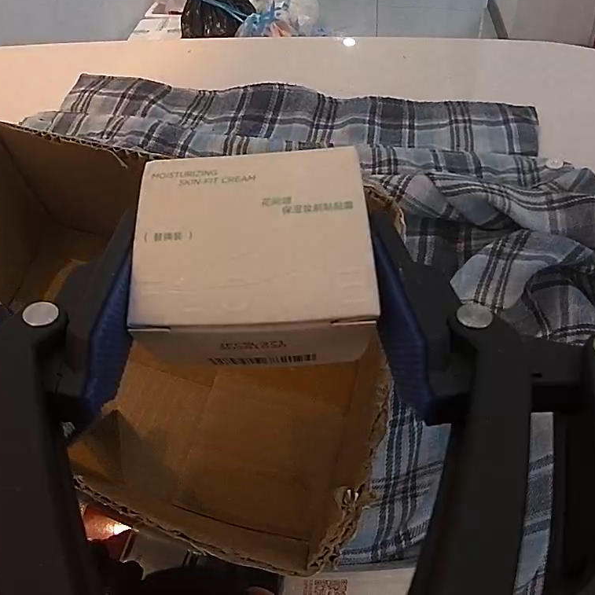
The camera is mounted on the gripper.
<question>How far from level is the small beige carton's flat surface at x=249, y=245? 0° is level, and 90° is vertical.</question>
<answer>10°</answer>
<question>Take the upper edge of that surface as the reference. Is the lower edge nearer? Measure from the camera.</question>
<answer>yes</answer>
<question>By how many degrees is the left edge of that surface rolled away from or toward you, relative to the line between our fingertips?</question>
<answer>5° away</answer>
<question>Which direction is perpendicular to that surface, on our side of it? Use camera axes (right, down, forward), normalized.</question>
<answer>(0.00, -0.28, -0.96)</answer>
